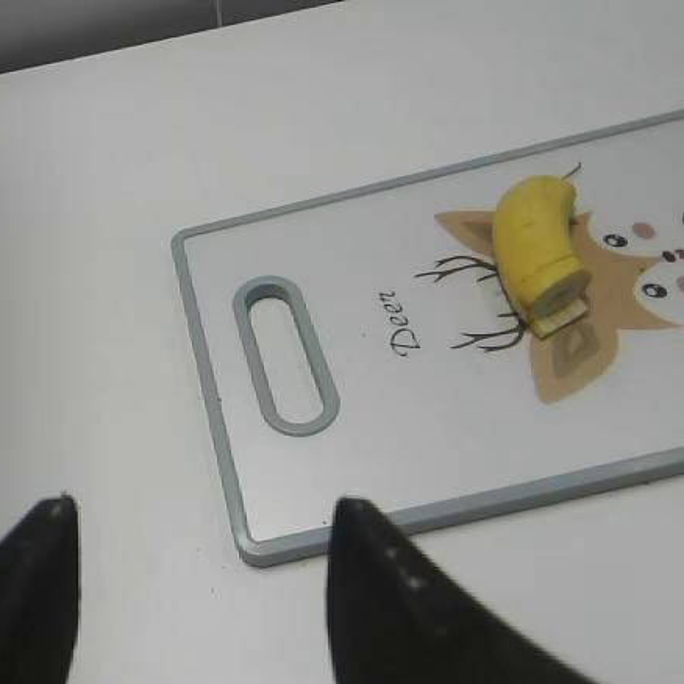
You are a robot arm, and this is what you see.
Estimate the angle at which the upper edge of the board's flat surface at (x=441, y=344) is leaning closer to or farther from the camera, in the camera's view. 38 deg farther from the camera
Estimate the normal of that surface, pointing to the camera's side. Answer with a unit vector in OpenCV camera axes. (0.01, -0.62, -0.78)
